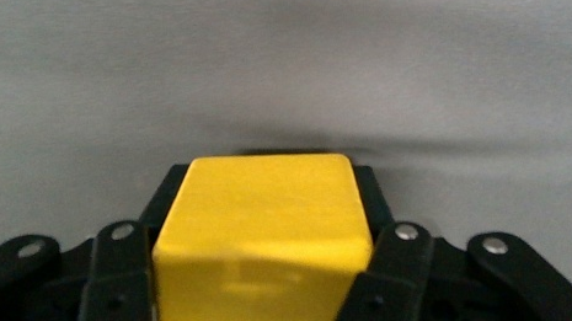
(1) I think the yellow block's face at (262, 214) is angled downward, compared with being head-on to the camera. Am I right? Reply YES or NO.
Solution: NO
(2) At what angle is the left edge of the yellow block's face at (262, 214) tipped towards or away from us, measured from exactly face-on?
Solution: 2° away from us
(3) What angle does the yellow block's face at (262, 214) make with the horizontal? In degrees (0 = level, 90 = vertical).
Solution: 85°
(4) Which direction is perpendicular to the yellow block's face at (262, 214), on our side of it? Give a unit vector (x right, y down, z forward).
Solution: [0.00, -0.87, -0.49]
